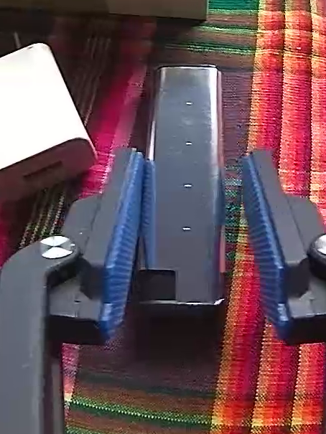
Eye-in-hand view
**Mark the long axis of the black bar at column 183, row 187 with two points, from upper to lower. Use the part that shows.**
column 185, row 65 and column 181, row 308

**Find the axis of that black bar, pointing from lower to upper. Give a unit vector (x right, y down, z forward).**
x=0.04, y=-0.95, z=0.30

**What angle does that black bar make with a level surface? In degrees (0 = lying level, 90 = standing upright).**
0 deg.

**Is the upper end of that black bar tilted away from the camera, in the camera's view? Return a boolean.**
True

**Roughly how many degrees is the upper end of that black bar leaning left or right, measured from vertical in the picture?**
1 deg right.

